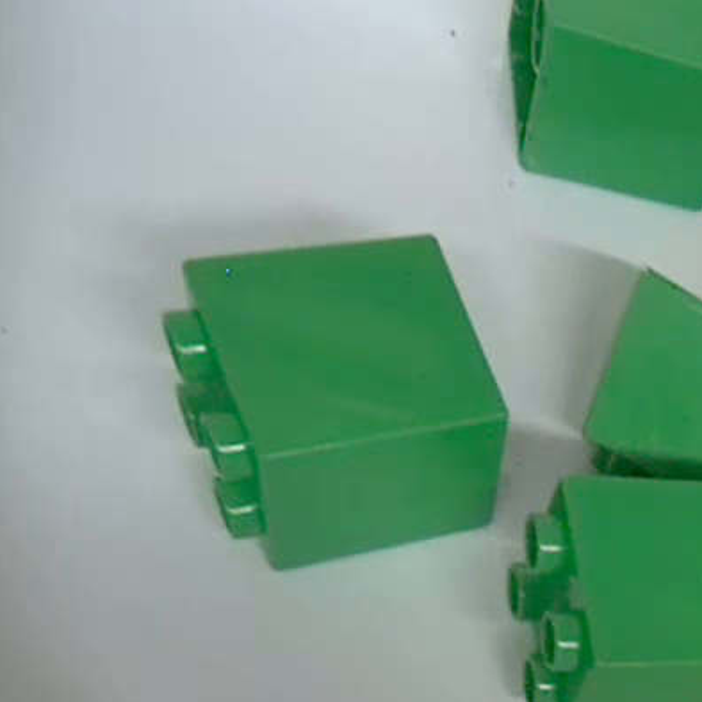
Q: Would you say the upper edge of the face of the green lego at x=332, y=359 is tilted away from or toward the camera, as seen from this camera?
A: Away from the camera.
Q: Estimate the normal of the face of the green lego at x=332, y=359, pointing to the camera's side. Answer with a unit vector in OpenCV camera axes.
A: [0.05, -0.57, -0.82]
